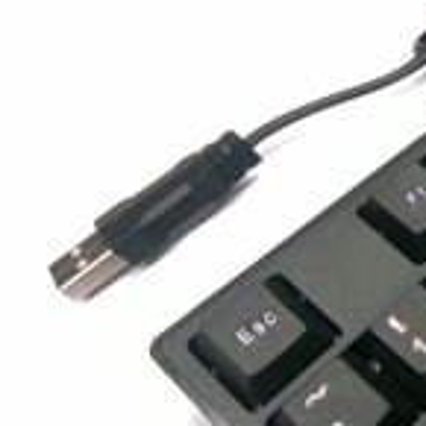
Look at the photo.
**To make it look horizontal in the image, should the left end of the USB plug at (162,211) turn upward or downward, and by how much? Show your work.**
Ends: left (60,288); right (250,144)
Result: turn it upward by 37°

